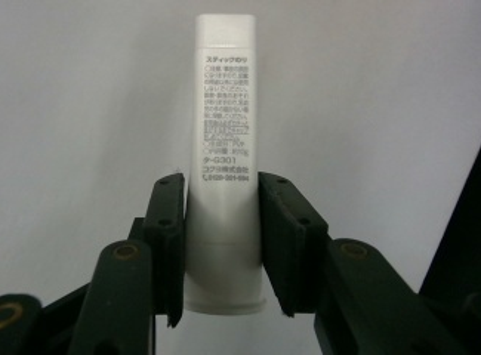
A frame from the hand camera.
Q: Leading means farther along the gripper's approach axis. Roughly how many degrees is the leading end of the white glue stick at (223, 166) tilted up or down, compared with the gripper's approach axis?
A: Up by 66°
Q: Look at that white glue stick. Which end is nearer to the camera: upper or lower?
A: Lower
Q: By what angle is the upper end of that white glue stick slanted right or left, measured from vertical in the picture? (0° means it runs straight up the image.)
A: Right by 1°
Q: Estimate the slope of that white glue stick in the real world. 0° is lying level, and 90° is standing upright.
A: 4°
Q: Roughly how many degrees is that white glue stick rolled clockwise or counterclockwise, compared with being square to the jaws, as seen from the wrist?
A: Clockwise by 2°
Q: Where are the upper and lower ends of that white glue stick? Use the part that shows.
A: (226, 14) and (219, 314)
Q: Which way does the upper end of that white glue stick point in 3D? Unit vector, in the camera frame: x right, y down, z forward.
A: [0.02, -0.99, 0.11]
